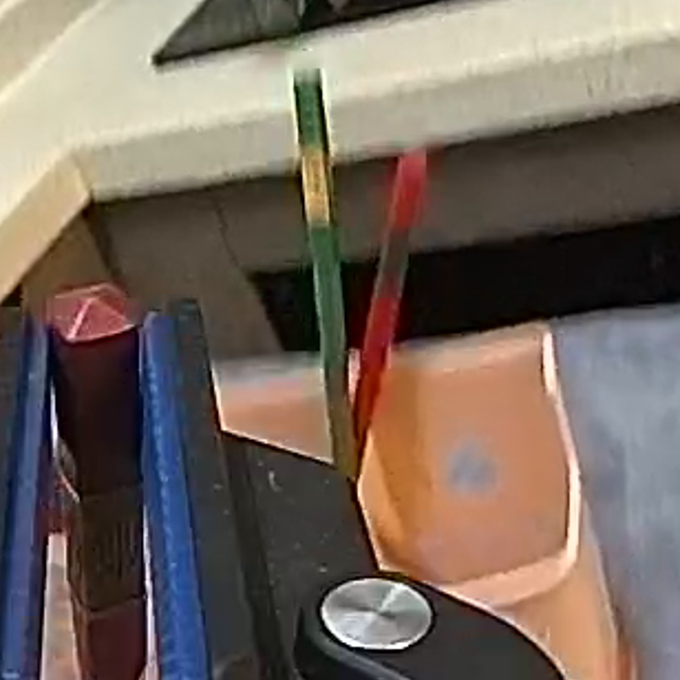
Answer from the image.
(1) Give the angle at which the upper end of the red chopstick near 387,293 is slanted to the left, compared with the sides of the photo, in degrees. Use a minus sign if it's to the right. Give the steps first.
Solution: Ends: upper 416,149; lower 355,436
Result: -12
